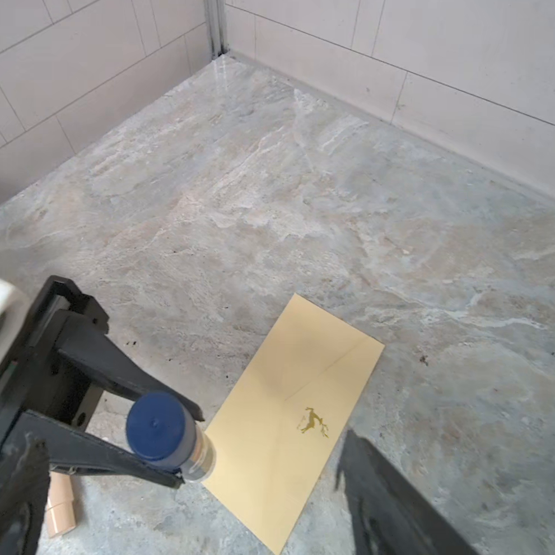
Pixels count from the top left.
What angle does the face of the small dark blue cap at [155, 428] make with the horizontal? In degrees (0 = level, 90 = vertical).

12°

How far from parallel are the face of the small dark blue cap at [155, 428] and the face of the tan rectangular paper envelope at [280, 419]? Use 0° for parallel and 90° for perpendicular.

12°

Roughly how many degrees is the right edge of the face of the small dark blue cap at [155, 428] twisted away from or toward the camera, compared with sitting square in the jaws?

toward by 9°

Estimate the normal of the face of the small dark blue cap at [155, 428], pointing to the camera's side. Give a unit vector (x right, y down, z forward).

[0.06, -0.33, -0.94]

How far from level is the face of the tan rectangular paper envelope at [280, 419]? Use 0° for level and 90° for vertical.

1°

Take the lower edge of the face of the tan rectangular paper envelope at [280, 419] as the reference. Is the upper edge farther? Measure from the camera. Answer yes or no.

yes

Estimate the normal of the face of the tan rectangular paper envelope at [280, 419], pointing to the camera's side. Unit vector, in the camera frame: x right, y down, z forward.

[0.02, -0.51, -0.86]

